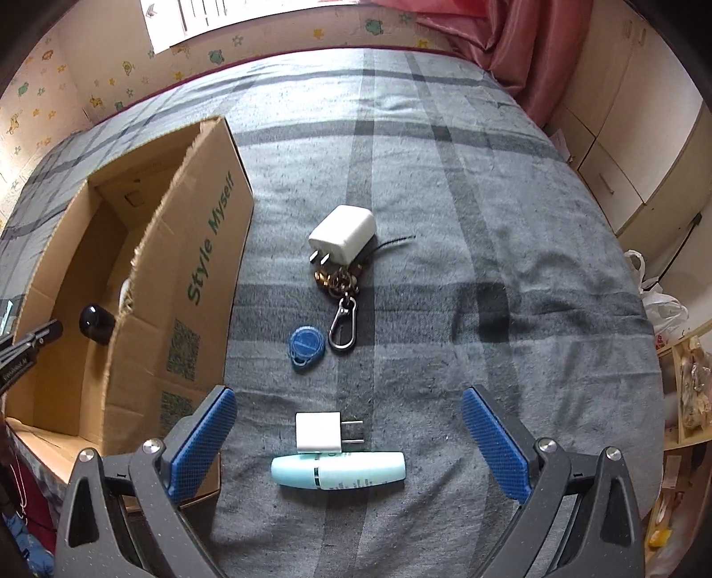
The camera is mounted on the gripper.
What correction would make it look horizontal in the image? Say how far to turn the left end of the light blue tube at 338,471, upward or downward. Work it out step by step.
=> Ends: left 271,470; right 405,466
Result: turn it 1 degree upward
